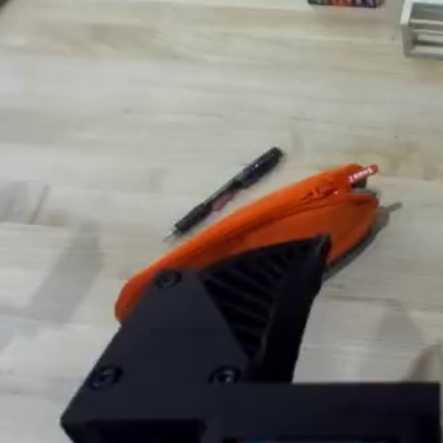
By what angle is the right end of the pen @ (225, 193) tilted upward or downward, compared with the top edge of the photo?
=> 38° up.
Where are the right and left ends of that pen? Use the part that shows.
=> (280, 150) and (165, 240)
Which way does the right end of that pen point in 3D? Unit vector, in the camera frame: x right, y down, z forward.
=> [0.76, -0.65, -0.03]
